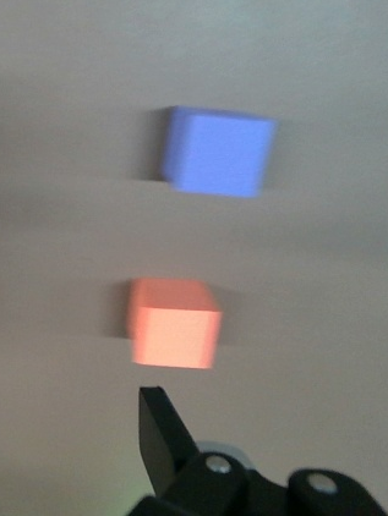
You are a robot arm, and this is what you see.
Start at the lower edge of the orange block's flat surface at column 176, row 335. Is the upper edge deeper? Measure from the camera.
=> No
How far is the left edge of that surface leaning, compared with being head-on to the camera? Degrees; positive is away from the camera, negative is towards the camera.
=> -13
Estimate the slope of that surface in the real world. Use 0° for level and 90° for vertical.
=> 1 deg
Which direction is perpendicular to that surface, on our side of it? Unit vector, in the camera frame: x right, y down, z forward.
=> [0.22, 0.41, -0.88]
